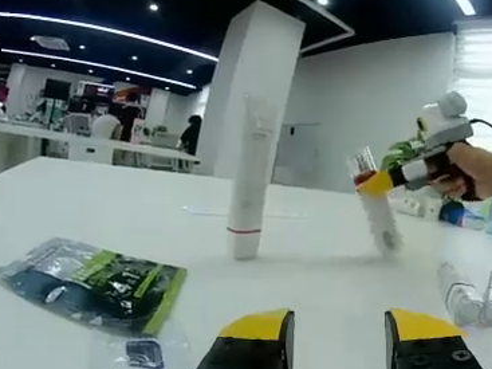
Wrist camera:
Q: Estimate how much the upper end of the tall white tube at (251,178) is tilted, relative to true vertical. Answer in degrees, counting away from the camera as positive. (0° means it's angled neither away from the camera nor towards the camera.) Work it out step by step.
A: Ends: upper (265,97); lower (242,260)
Axis, lower to upper (right, down, forward): [0.14, -0.98, -0.16]
Up: [0.16, -0.98, -0.11]
Result: -3
